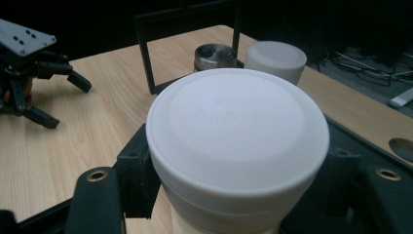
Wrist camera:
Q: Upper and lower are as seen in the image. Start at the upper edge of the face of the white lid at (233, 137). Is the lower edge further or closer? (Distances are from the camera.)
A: Closer.
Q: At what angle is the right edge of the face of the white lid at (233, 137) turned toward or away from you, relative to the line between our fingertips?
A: 1 degree toward me.
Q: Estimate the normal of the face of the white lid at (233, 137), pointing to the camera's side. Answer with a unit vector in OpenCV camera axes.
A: (-0.01, -0.69, -0.73)
